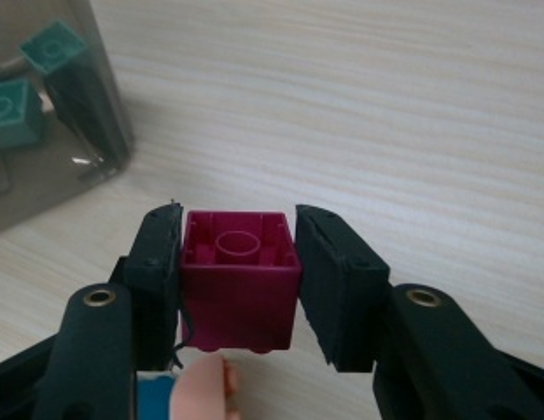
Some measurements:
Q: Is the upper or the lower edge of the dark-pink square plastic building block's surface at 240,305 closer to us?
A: the upper edge
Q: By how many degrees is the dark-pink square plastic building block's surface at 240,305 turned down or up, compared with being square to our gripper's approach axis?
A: 4° down
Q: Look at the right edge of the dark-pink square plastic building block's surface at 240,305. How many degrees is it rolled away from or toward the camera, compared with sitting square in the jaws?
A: 1° toward the camera
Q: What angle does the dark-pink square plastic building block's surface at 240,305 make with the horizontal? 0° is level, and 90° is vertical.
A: 47°
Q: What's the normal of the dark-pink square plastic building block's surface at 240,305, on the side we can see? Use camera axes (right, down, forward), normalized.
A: (0.14, 0.37, -0.92)
